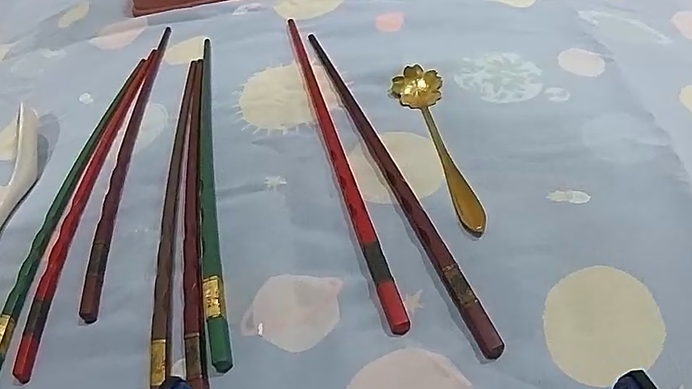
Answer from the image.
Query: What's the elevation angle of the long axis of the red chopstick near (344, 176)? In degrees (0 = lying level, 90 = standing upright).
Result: 0°.
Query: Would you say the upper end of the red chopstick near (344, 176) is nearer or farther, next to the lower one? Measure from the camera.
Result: Farther.
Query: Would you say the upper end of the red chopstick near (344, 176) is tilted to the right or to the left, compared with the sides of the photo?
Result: Left.
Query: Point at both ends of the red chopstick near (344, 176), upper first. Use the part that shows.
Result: (289, 19) and (402, 333)
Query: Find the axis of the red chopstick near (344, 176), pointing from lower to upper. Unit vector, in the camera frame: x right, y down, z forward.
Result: [-0.25, -0.71, 0.66]
